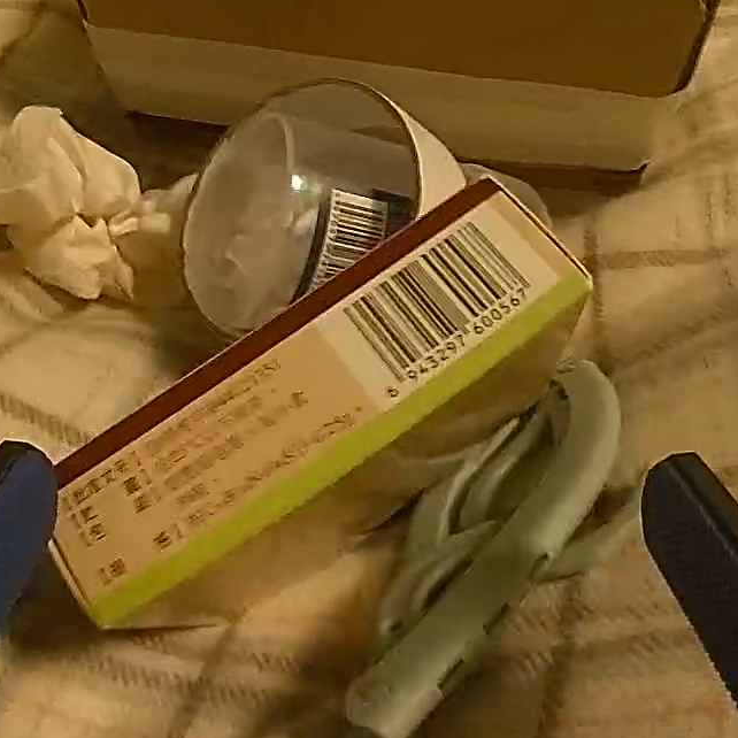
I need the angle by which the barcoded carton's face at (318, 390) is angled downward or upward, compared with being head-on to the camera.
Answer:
20 degrees up.
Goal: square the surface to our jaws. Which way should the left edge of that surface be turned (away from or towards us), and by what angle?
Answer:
Turn it 7 degrees towards us.
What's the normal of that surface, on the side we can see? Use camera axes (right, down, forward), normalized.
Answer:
[-0.10, -0.37, -0.92]
